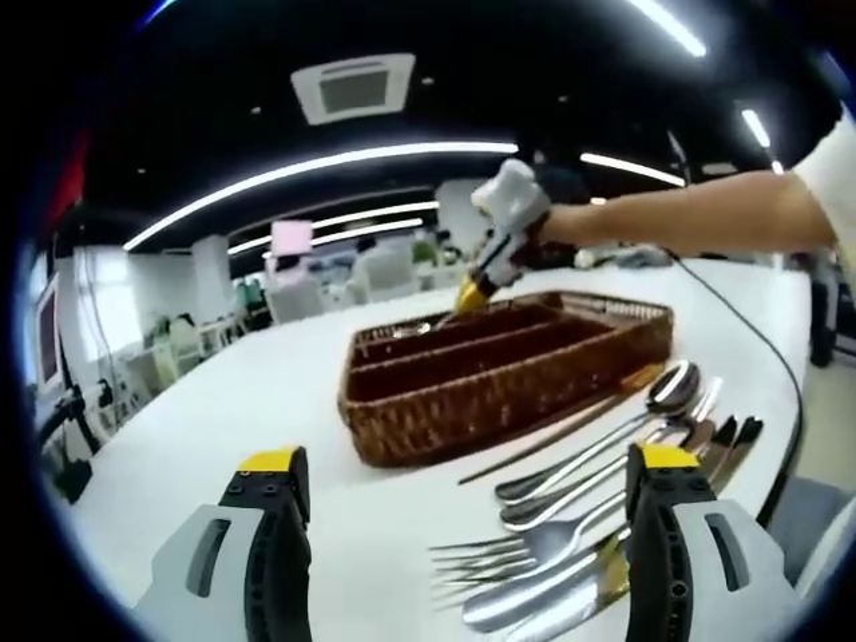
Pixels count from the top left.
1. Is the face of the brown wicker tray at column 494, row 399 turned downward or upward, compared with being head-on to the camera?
down
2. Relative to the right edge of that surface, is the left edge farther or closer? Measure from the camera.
closer
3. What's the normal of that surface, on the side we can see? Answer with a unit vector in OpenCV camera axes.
[0.18, 0.12, -0.98]
